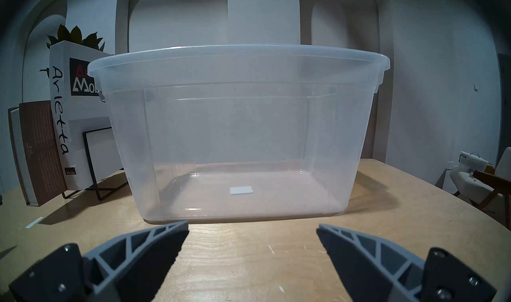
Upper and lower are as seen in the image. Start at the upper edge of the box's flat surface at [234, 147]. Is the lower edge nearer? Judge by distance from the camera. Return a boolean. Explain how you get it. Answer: Normal (right, down, forward): [0.09, 0.27, -0.96]
Result: False
